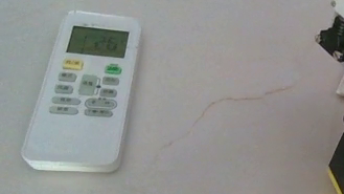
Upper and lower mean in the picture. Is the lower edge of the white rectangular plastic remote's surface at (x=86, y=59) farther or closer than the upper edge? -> closer
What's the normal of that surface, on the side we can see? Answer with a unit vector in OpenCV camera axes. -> [-0.02, -0.59, -0.81]
